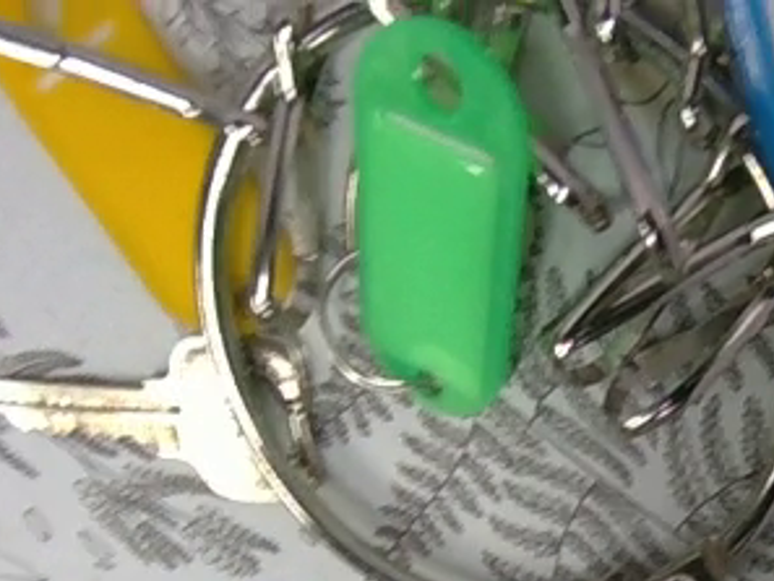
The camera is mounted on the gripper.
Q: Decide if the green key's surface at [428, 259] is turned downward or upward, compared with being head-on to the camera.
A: downward
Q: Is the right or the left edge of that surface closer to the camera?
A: the right edge
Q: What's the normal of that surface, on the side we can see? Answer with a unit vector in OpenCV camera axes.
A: [-0.58, 0.39, -0.72]
